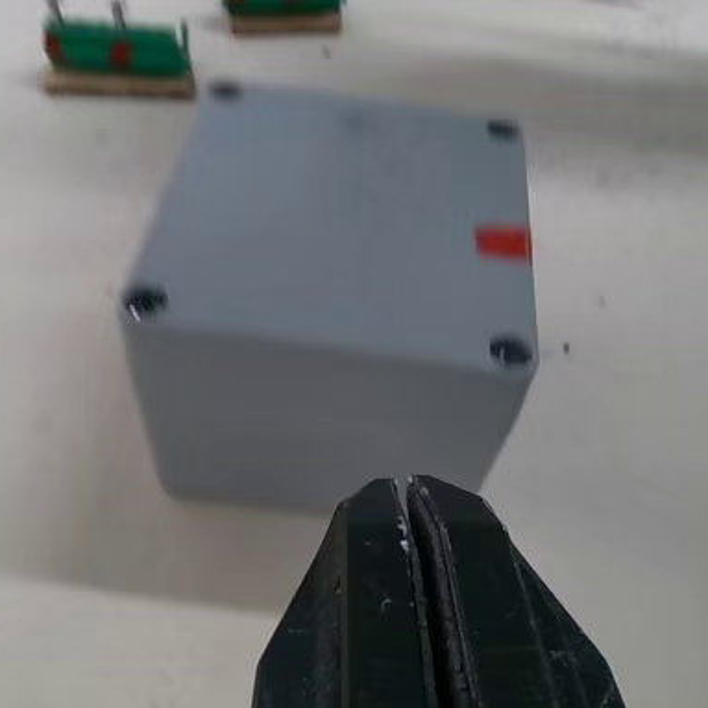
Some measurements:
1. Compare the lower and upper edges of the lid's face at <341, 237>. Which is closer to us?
Lower
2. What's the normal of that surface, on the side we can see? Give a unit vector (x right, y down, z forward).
[0.12, -0.68, -0.73]
